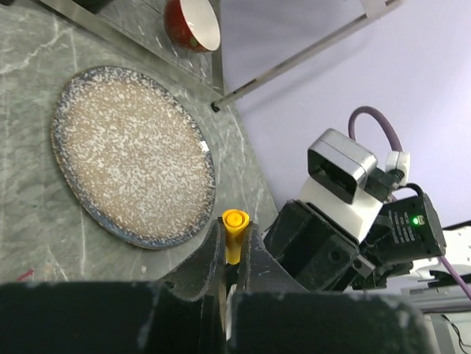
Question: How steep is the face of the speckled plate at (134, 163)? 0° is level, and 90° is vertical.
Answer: 4°

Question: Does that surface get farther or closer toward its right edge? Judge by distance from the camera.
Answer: farther

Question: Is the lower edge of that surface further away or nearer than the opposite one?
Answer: nearer

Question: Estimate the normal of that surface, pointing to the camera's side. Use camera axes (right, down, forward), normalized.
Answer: (0.79, -0.31, -0.53)

